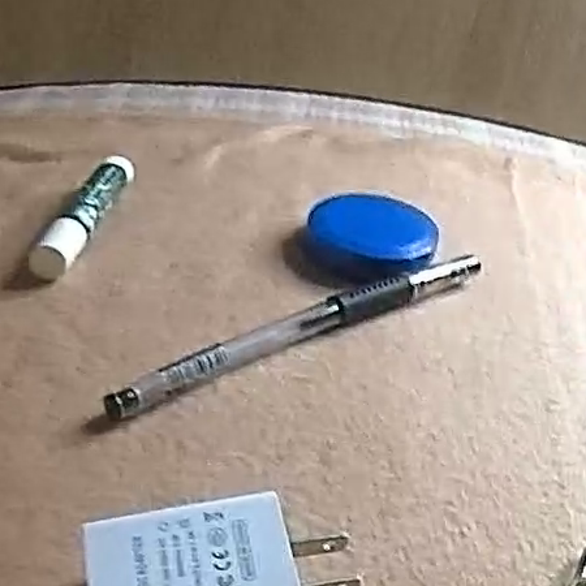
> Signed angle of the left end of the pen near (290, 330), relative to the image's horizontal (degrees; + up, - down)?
-21
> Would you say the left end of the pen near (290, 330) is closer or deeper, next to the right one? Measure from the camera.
closer
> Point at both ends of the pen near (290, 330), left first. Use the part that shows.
(105, 413) and (481, 265)
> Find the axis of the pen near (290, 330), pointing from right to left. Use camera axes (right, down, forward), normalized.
[-0.81, 0.28, -0.52]
